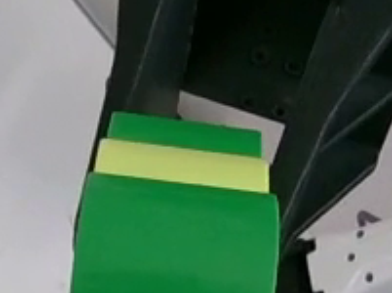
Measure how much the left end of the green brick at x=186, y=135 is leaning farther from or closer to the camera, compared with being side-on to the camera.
2° closer to the camera
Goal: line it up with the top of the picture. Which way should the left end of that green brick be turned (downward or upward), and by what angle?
turn it 8° downward
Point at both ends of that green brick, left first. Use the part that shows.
x=109, y=124 and x=262, y=145
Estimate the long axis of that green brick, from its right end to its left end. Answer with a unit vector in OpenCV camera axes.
[-0.99, -0.14, -0.04]
